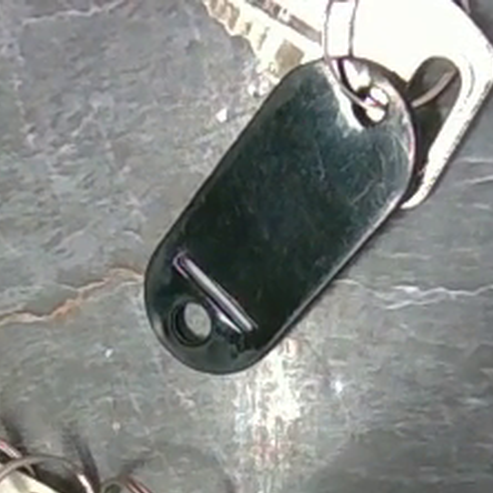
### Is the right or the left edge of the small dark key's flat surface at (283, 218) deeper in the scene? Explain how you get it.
Normal (right, down, forward): x=-0.43, y=0.11, z=-0.90
Result: the left edge

